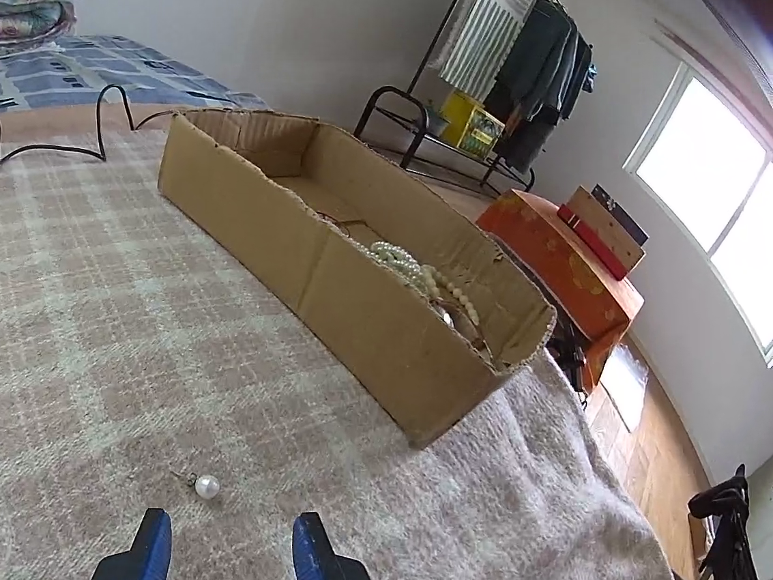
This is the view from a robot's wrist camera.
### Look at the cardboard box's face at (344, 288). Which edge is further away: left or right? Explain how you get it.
Normal (right, down, forward): (-0.53, 0.28, -0.80)
Result: The left edge.

